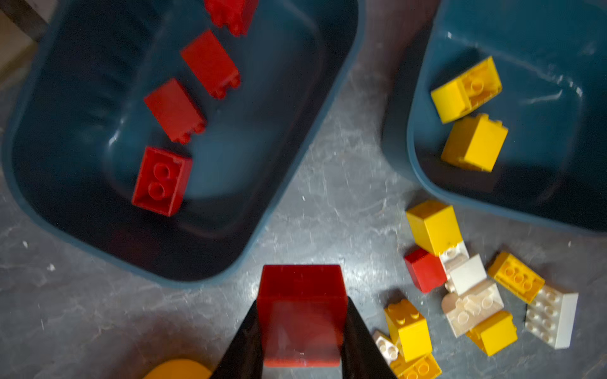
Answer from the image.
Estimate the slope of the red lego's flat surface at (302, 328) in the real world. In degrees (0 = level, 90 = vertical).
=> 15°
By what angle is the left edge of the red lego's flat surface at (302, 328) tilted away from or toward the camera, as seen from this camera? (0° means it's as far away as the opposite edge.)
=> Away from the camera by 1°
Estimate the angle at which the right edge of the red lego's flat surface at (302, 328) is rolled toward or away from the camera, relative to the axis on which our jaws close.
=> Toward the camera by 1°
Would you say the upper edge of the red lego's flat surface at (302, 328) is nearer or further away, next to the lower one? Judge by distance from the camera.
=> Nearer
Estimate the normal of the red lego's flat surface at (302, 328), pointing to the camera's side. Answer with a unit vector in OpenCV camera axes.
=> (0.00, 0.38, -0.93)
